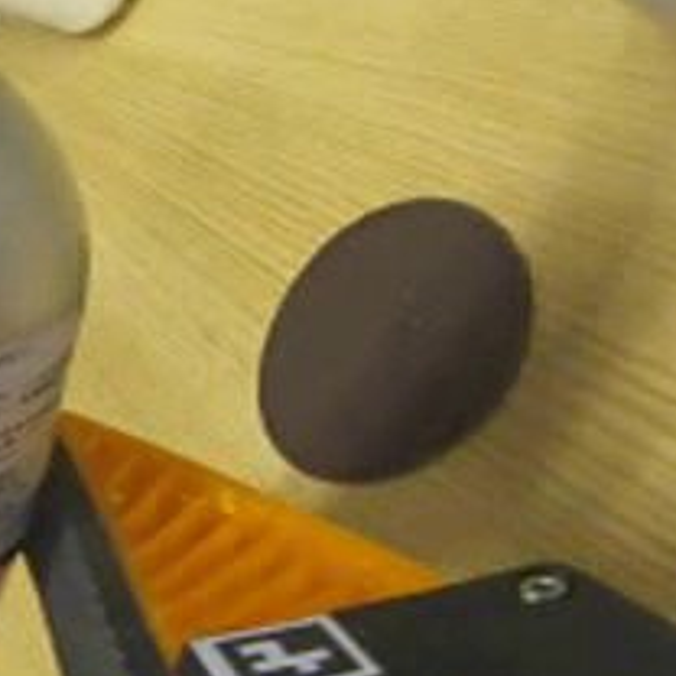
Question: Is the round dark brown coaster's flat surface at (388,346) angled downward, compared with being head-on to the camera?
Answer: nope

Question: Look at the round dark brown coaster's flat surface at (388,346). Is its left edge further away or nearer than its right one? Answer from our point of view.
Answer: further away

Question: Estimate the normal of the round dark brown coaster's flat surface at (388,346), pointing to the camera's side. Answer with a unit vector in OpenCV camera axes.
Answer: x=-0.68, y=-0.15, z=-0.72

